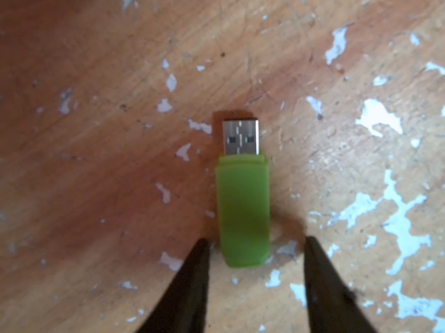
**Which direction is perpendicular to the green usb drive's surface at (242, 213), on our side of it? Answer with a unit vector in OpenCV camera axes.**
[-0.07, 0.43, -0.90]

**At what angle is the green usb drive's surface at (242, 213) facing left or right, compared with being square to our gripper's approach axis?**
4 degrees right.

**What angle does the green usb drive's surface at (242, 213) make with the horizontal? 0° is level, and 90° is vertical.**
1 degree.

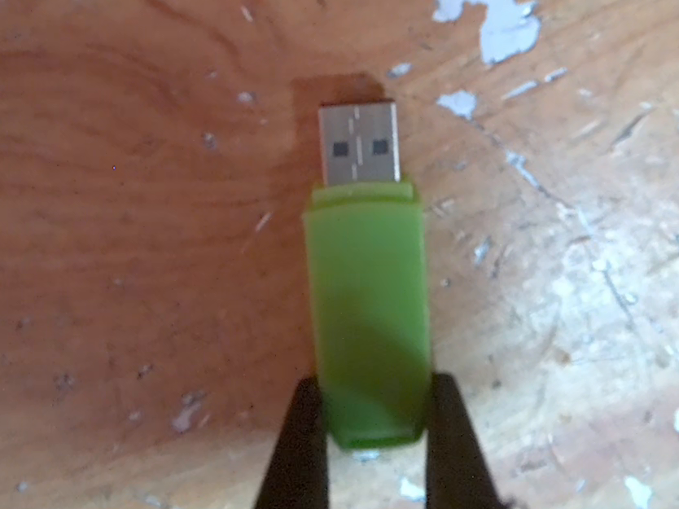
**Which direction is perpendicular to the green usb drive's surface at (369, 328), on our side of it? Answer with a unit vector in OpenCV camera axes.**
[-0.06, 0.38, -0.92]

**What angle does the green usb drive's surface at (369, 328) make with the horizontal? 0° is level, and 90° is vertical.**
4 degrees.

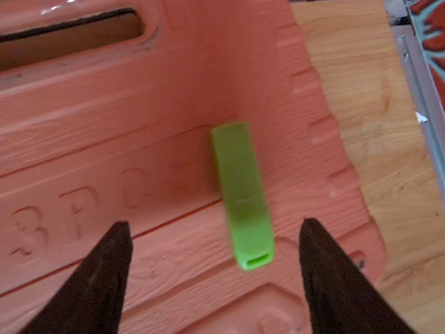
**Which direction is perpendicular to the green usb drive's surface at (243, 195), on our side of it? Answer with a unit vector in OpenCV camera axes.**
[0.10, 0.02, -1.00]

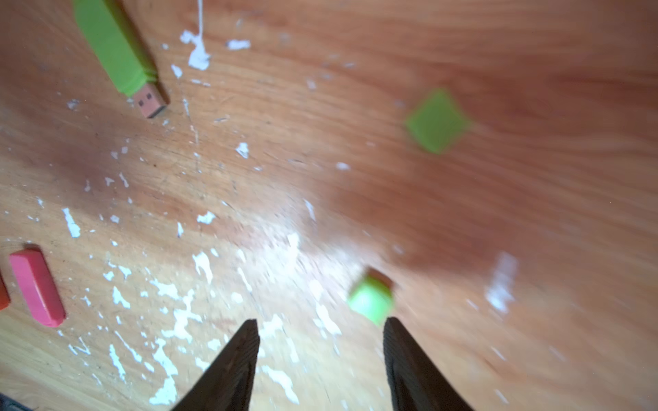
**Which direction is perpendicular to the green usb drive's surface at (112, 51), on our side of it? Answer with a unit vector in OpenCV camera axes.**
[-0.14, 0.28, -0.95]

